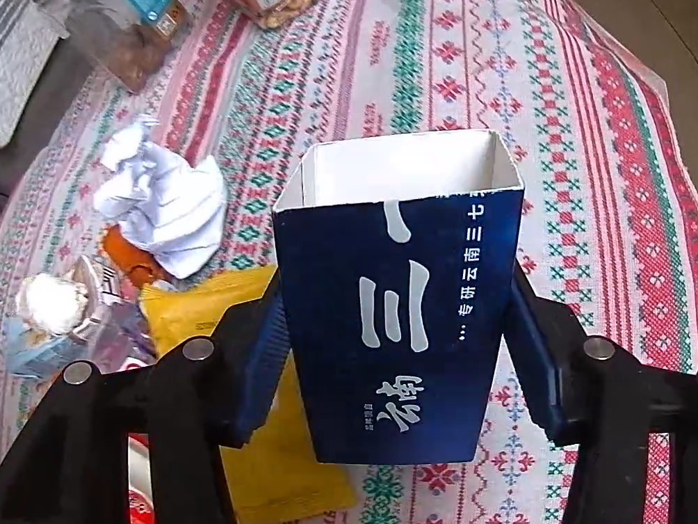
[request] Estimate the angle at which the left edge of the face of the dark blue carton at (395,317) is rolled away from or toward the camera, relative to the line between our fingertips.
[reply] toward by 2 degrees
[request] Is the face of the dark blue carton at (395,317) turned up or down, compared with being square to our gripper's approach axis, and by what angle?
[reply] down by 2 degrees
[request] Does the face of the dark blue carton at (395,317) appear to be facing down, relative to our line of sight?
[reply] yes
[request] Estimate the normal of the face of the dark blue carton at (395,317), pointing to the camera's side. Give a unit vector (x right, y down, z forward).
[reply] (-0.08, 0.50, -0.86)
